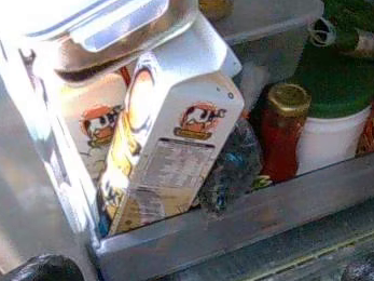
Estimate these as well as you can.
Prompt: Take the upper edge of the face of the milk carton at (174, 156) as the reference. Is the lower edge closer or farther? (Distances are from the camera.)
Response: farther

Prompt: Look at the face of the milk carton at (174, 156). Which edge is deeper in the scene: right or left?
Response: right

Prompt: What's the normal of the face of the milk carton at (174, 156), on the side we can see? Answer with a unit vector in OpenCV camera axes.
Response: x=0.26, y=0.63, z=-0.73

